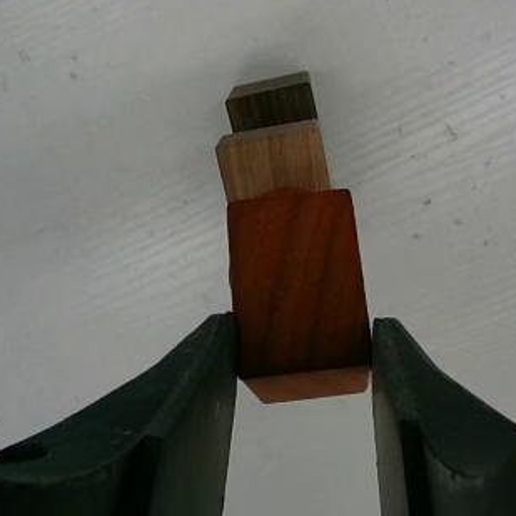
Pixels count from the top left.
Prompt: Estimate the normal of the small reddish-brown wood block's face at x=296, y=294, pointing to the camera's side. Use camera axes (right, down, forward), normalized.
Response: [-0.14, -0.15, -0.98]

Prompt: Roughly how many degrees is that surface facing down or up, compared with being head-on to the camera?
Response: 6° up

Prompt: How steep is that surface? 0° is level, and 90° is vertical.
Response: 32°

